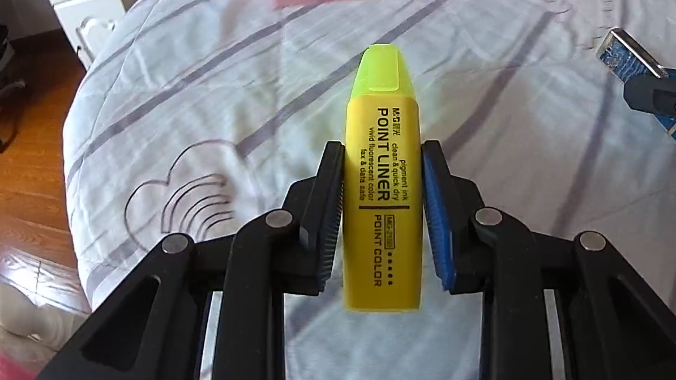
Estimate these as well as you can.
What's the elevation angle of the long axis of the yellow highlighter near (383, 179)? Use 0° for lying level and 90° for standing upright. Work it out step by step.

Ends: lower (384, 312); upper (382, 44)
Axis, upper to lower (right, down, forward): [-0.04, 0.97, -0.24]
Up: [-0.06, -0.47, -0.88]
Result: 14 degrees

